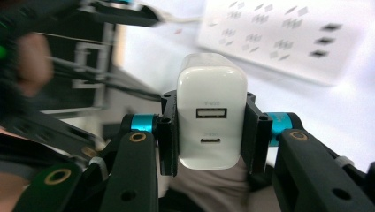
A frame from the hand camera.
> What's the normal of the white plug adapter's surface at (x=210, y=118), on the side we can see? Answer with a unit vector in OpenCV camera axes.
(-0.02, 0.31, -0.95)
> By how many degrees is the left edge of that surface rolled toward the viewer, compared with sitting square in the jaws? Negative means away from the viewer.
-2
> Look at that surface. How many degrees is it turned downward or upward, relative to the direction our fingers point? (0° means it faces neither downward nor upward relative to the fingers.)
Downward by 1 degree.
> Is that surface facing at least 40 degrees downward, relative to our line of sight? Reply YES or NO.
NO
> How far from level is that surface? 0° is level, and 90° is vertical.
38 degrees.
